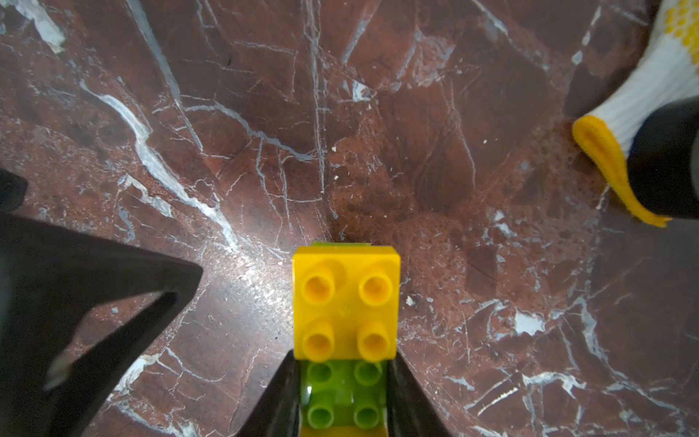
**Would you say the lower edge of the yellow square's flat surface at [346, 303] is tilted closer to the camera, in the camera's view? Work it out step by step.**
Normal (right, down, forward): (0.05, 0.07, -1.00)
Result: No

